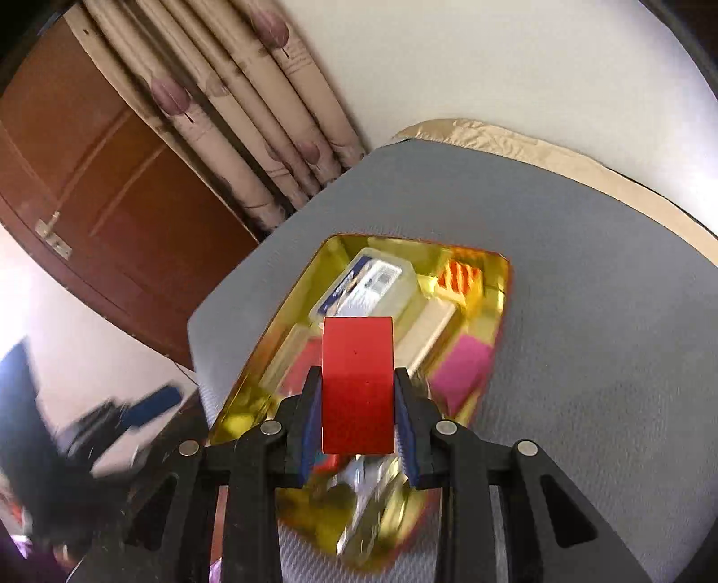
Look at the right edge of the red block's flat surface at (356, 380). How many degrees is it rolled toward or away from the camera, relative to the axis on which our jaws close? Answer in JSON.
{"direction": "toward", "degrees": 2}
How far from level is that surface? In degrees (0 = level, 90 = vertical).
28 degrees
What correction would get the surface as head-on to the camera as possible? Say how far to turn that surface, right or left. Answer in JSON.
{"turn": "right", "degrees": 1}
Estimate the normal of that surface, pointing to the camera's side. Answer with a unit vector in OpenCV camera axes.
(-0.02, -0.34, -0.94)
